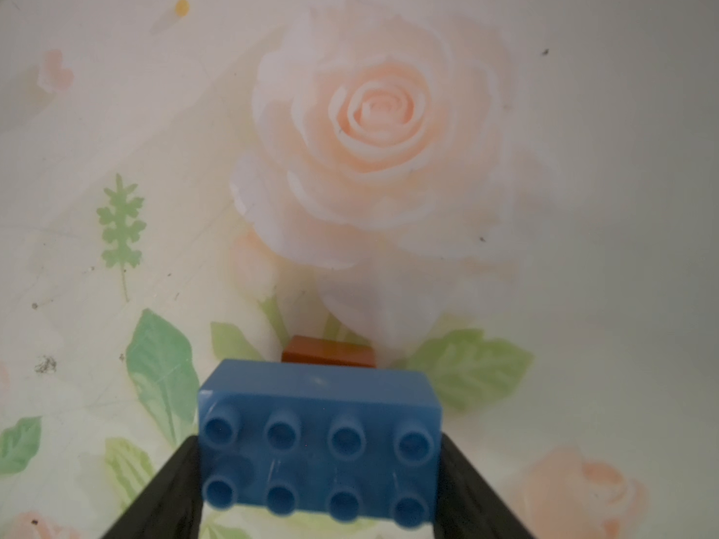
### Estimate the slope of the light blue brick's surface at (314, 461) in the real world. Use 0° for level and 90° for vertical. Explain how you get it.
Normal (right, down, forward): [0.07, 0.04, -1.00]
Up: [0.00, 0.08, -1.00]
Result: 5 deg.

